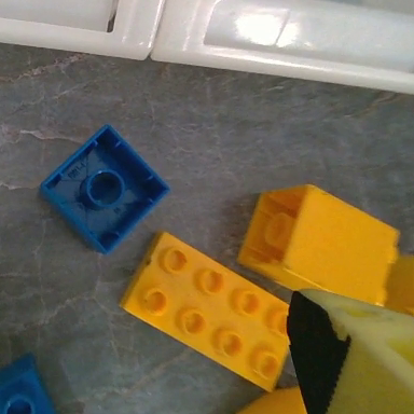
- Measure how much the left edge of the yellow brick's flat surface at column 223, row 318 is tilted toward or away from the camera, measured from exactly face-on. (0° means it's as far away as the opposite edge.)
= Toward the camera by 26 degrees.
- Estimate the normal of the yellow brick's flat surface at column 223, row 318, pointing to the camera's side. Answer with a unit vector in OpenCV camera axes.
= (0.40, -0.05, -0.91)
